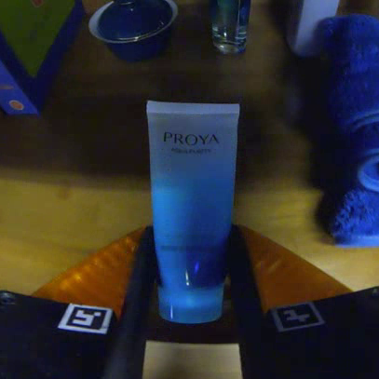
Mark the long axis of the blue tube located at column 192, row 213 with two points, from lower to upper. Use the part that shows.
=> column 188, row 322 and column 196, row 101
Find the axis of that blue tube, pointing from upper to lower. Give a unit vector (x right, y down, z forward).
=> x=-0.03, y=0.96, z=0.28
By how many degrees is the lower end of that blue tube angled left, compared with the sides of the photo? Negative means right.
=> 2
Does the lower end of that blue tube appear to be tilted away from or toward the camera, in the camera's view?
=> Away
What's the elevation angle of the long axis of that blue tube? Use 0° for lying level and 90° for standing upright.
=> 36°
